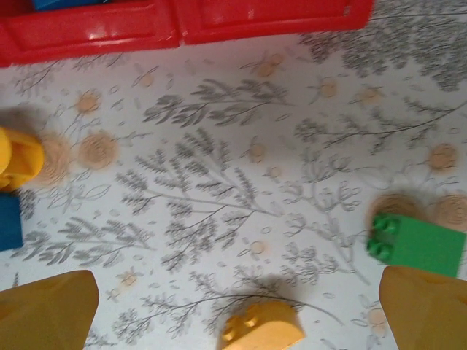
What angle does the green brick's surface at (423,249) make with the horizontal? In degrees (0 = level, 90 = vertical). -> 1°
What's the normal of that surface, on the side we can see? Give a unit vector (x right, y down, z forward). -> [-0.07, -0.05, -1.00]
